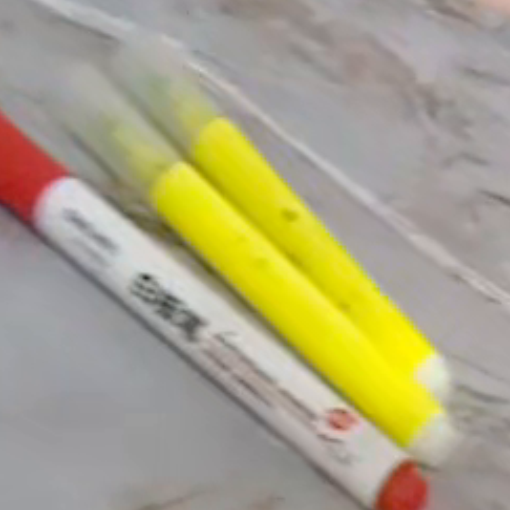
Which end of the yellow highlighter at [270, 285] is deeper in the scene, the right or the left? the left end
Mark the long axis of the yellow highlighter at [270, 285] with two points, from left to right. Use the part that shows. [61, 86] and [447, 454]
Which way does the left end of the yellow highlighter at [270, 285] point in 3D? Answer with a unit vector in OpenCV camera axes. x=-0.64, y=-0.55, z=0.54
